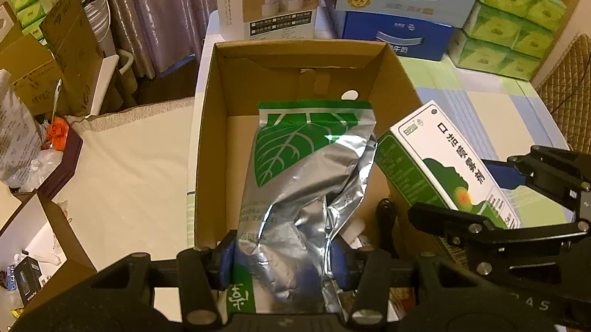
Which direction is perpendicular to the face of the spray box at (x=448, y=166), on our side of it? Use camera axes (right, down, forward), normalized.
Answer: [0.23, -0.43, -0.87]
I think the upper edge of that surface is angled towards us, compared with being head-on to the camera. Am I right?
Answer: Nope
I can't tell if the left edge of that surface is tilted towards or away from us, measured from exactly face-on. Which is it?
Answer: Towards
